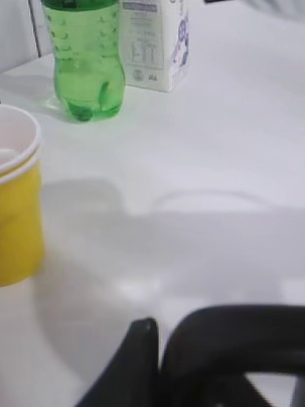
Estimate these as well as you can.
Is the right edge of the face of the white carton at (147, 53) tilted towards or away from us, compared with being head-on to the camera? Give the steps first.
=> Normal (right, down, forward): [-0.42, 0.59, -0.69]
Result: Towards
